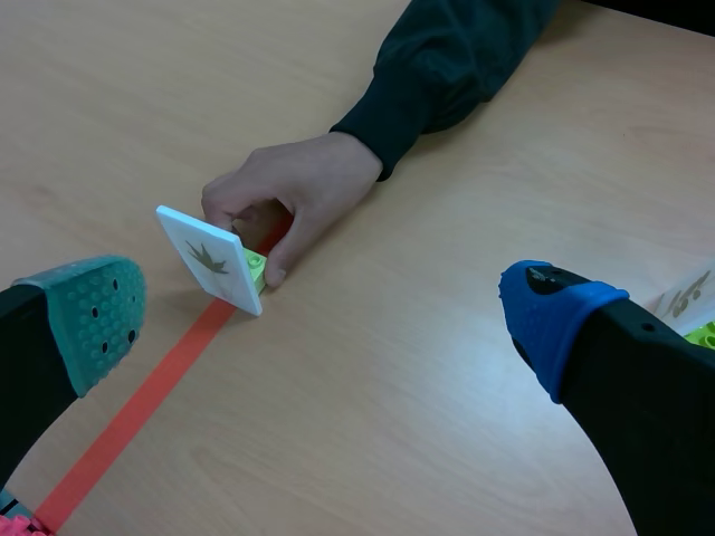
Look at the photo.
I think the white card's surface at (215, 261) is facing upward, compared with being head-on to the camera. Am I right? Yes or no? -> no
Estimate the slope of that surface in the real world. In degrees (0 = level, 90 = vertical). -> 86 degrees
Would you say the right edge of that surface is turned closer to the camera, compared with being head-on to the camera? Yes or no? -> yes
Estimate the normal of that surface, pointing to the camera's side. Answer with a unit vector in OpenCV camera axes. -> x=-0.43, y=0.76, z=-0.49
